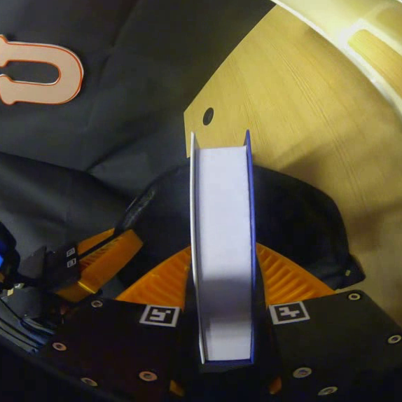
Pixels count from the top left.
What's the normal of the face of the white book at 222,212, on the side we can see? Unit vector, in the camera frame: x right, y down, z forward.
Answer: [-0.13, -0.09, -0.99]
